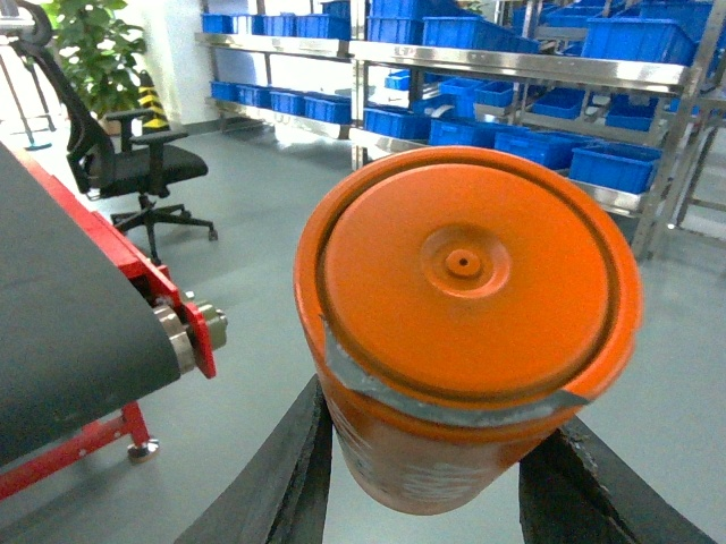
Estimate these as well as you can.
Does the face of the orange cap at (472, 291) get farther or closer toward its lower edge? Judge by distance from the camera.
Closer.

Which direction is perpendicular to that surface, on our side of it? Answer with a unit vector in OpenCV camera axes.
x=-0.01, y=-0.25, z=-0.97

